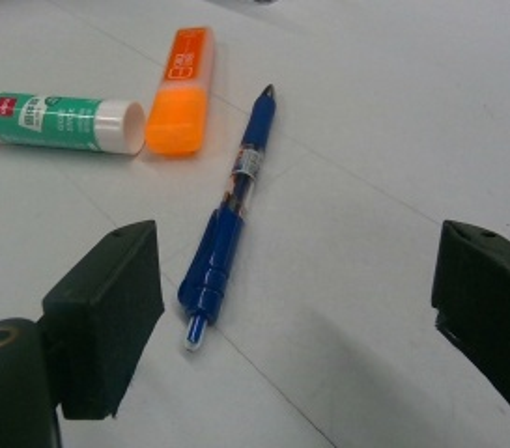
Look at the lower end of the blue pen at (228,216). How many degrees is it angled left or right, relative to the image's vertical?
Left by 19 deg

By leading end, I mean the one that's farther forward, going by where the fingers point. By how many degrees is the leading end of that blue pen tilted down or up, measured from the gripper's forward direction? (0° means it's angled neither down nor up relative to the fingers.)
Up by 35 deg

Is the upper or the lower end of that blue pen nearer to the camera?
Lower

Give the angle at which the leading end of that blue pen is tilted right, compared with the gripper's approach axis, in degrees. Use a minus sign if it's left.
15

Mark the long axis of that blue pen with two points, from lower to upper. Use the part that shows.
(183,348) and (274,85)

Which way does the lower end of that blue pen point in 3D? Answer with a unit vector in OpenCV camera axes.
x=-0.23, y=0.77, z=-0.59

